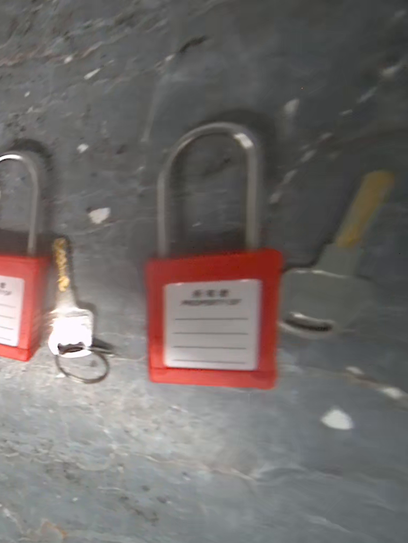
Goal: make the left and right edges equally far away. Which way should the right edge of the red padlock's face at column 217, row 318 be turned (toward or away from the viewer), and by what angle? Turn it toward the viewer by 7°
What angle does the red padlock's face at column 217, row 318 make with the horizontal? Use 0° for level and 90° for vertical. 1°
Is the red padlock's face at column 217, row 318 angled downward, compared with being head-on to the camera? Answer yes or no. Yes
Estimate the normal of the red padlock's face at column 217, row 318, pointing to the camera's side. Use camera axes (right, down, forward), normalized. [0.09, 0.12, -0.99]
